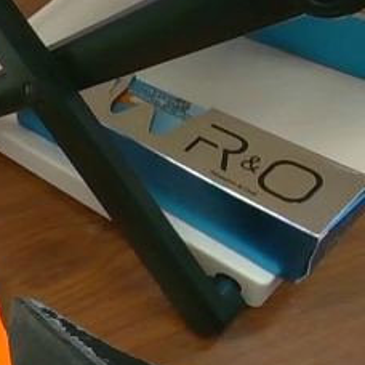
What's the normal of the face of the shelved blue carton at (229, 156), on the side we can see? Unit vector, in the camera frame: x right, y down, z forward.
x=0.13, y=-0.64, z=-0.76
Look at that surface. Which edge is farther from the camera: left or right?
The right edge.
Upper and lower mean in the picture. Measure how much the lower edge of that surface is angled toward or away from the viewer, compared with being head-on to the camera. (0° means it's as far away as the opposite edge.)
43 degrees toward the viewer.
